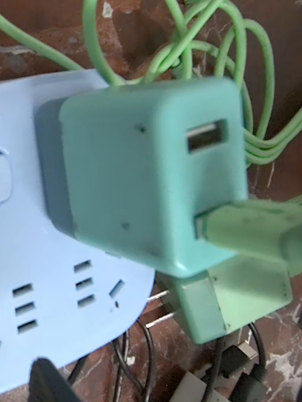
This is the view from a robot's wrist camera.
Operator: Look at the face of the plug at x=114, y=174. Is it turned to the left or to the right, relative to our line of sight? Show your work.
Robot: Normal (right, down, forward): [-0.64, 0.27, -0.72]
Result: Left.
